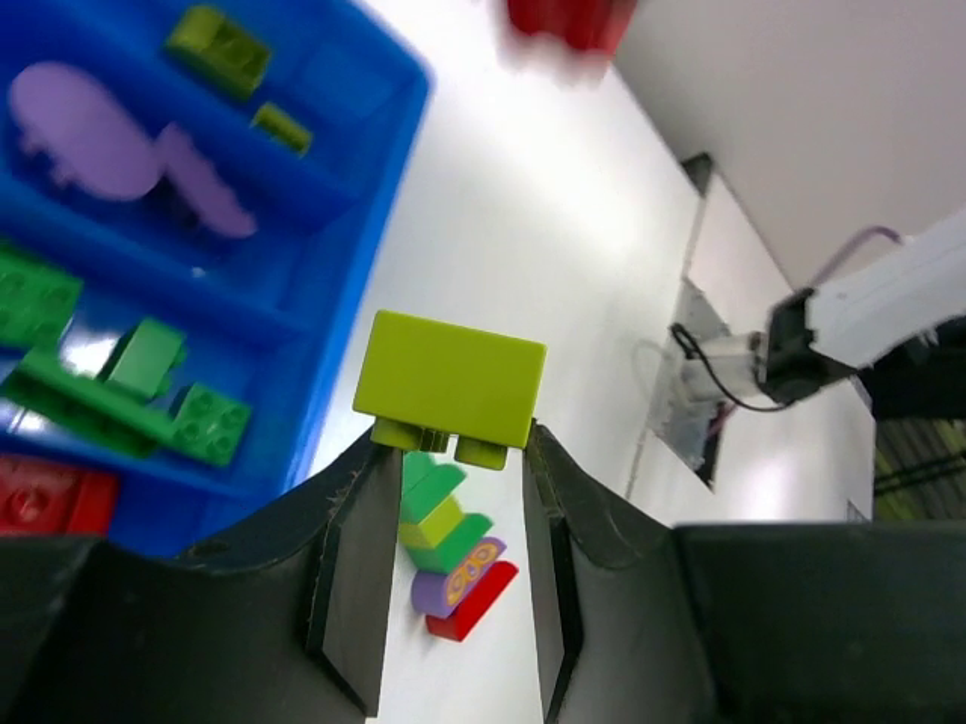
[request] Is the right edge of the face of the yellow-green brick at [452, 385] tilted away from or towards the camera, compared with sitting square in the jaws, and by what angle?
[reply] 5° towards
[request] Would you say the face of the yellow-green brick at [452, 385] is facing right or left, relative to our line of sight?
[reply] left
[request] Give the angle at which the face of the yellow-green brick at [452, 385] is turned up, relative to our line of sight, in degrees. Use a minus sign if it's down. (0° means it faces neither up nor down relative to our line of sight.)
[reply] 0
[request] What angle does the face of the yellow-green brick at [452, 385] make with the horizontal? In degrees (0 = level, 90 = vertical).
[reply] 48°
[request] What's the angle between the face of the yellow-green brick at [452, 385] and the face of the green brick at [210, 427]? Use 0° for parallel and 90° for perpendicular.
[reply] 49°
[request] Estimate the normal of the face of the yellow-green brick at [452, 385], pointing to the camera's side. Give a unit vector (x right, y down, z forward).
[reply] (-0.09, -0.05, -0.99)
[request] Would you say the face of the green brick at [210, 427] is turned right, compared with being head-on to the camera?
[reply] yes
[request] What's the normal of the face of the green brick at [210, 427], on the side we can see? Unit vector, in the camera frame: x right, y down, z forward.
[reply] (0.68, -0.17, -0.71)
